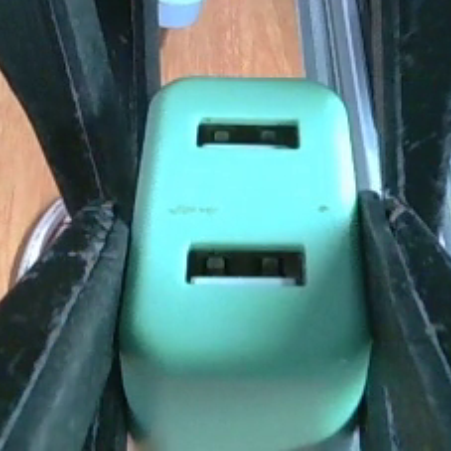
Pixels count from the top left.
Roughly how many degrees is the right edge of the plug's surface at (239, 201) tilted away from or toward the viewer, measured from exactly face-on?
Away from the viewer by 2 degrees
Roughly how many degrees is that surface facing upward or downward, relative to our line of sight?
Upward by 34 degrees
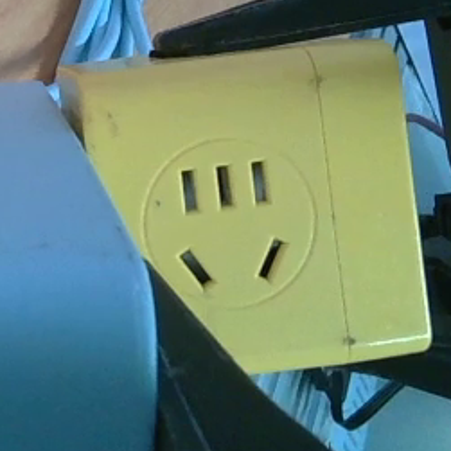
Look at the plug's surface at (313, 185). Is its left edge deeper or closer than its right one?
Closer
